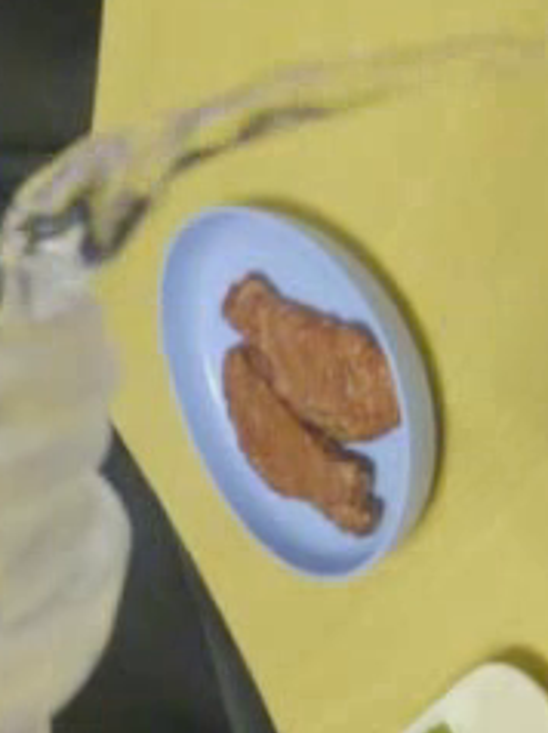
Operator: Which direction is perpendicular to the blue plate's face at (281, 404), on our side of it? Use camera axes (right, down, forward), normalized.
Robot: (-0.80, 0.17, -0.58)
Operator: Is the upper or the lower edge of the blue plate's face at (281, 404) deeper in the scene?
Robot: lower
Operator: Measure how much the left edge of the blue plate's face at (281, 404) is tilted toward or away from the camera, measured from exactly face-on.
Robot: away by 54 deg
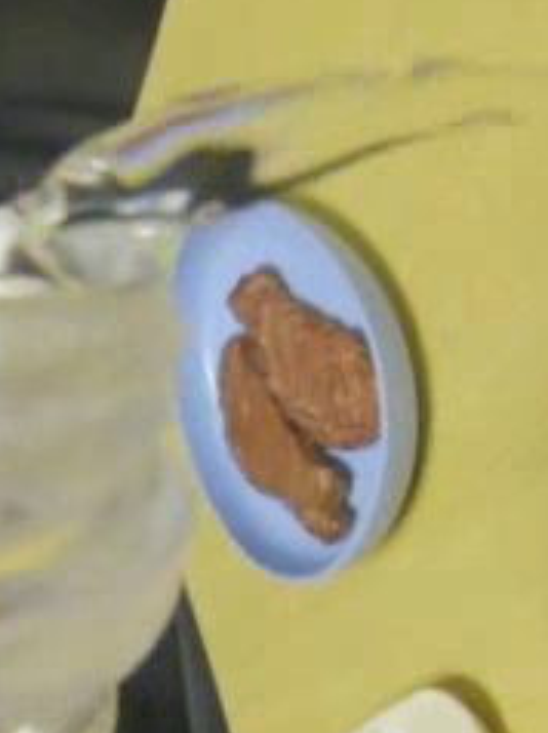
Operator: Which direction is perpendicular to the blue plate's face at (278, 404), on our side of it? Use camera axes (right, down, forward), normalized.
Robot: (-0.84, 0.05, -0.54)
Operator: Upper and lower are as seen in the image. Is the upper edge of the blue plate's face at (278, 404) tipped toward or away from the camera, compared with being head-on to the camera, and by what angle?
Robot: toward by 7 deg
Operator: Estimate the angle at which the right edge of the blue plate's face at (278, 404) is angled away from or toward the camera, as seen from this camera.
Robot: toward by 57 deg
